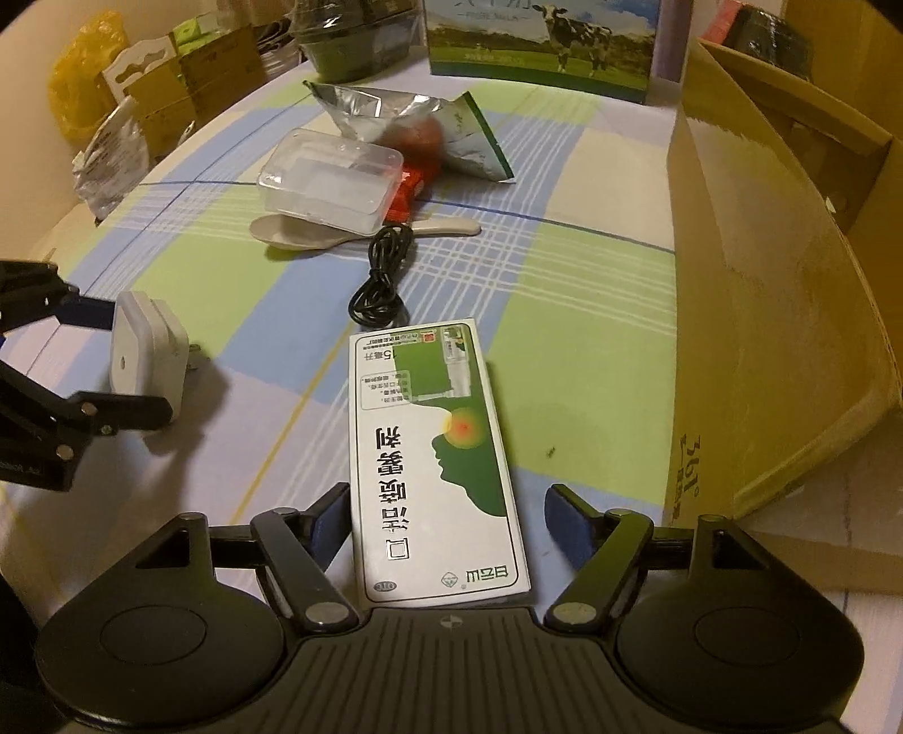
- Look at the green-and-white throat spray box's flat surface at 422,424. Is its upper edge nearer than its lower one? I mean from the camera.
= no
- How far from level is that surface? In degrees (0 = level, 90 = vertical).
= 2°
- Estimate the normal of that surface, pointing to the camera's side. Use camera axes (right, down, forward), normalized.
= (-0.06, -0.57, -0.82)
